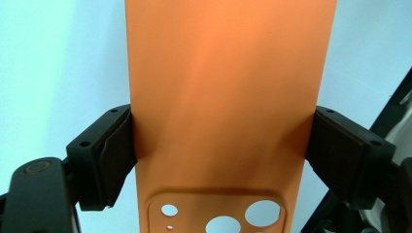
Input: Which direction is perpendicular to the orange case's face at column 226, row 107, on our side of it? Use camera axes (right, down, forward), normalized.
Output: [0.00, 0.31, -0.95]
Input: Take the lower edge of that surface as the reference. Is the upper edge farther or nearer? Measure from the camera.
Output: nearer
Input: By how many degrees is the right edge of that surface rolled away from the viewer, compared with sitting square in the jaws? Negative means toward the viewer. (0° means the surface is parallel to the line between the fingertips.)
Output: 0
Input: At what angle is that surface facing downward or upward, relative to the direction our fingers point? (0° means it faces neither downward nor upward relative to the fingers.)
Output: down by 1 deg
